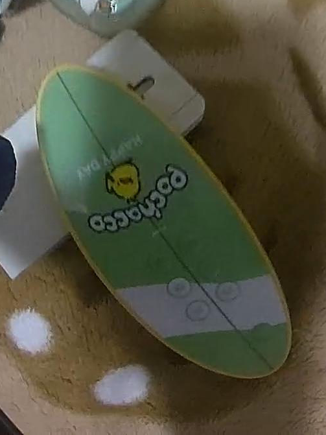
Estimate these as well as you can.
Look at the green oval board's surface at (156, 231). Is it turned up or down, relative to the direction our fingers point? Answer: up
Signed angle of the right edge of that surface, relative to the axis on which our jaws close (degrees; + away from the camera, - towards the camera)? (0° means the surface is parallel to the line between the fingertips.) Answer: 5
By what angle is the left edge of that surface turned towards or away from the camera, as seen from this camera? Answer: towards by 1°
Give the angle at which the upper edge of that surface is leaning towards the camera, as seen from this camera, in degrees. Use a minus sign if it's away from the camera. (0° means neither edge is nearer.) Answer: 10
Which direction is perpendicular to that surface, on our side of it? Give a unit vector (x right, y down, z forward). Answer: (0.03, 0.14, -0.99)
